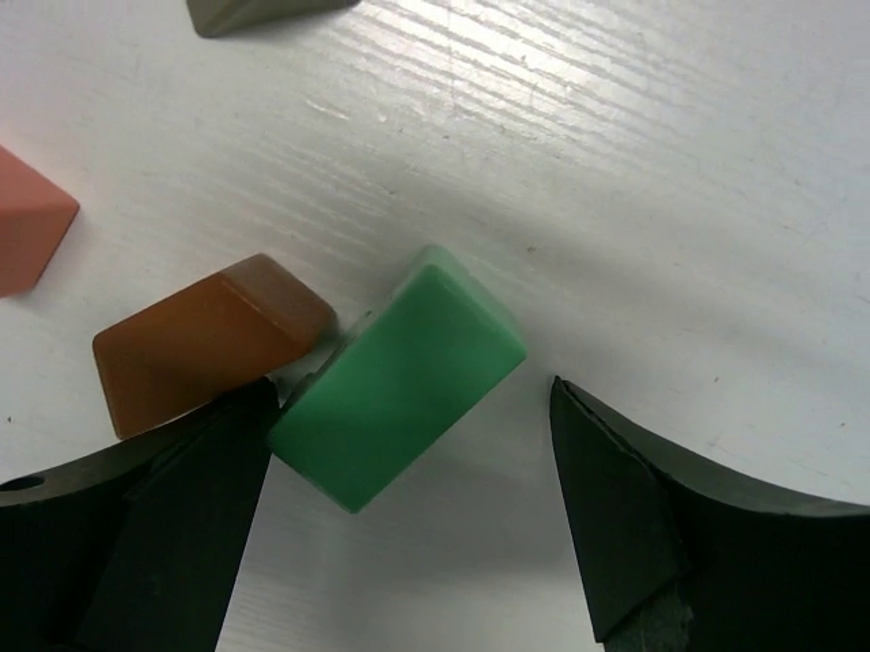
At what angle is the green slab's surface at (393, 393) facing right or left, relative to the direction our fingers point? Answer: 0°
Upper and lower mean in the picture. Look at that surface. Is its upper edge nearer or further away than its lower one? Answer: nearer
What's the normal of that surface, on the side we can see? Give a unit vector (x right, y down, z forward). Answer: [-0.01, 0.27, -0.96]
